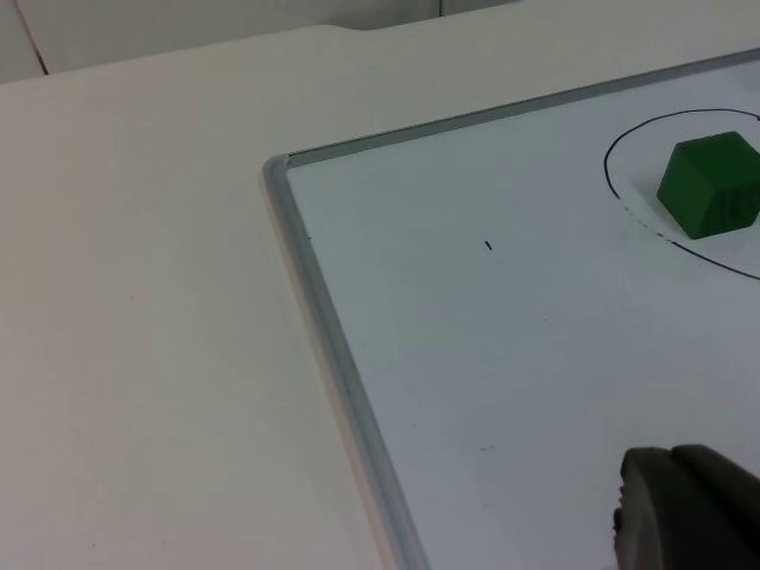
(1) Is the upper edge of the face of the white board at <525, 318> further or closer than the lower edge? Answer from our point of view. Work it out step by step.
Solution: Normal (right, down, forward): [-0.03, -0.67, -0.74]
Result: further
